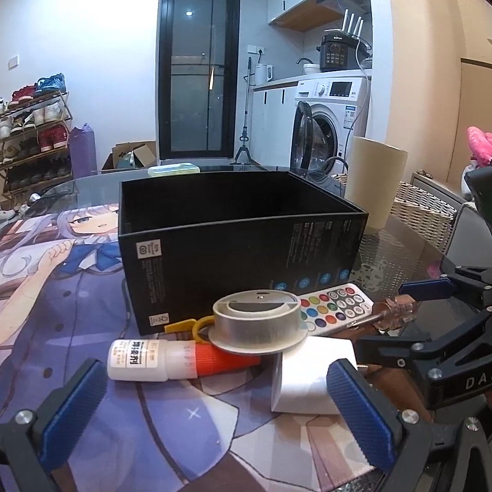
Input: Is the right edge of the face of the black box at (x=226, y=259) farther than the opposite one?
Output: Yes
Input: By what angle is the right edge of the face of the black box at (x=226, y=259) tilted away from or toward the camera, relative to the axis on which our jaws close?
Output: 18 deg away
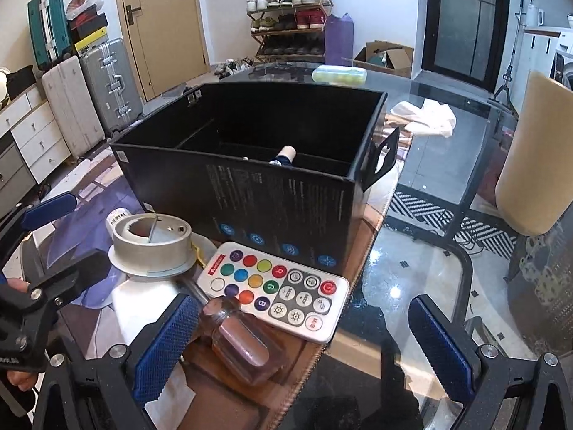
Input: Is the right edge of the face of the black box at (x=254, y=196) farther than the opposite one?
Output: No
